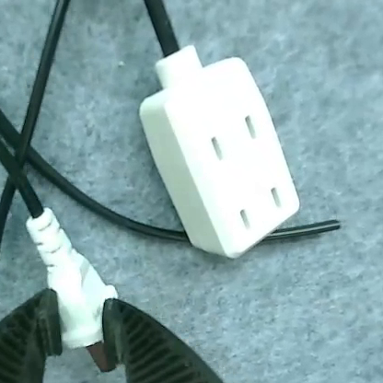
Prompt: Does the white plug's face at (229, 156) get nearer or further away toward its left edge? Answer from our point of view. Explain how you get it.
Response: Normal (right, down, forward): [0.46, 0.09, -0.88]
Result: nearer

